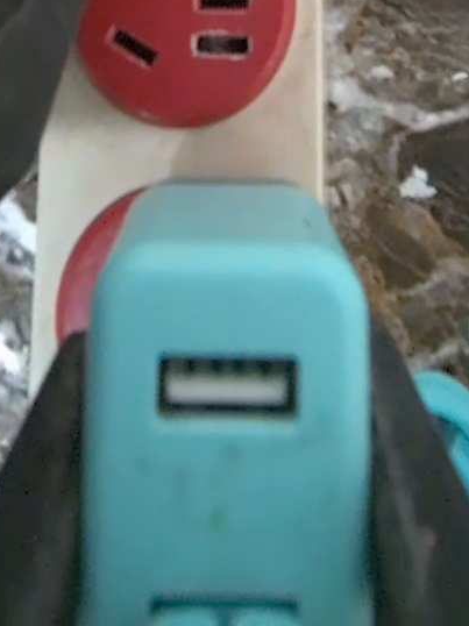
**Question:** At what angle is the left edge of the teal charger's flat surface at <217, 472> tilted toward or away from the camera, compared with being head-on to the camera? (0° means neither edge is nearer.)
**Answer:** Away by 1°

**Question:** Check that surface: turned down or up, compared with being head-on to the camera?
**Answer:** Down

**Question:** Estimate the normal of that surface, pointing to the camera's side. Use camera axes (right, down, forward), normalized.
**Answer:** (0.00, 0.25, -0.97)

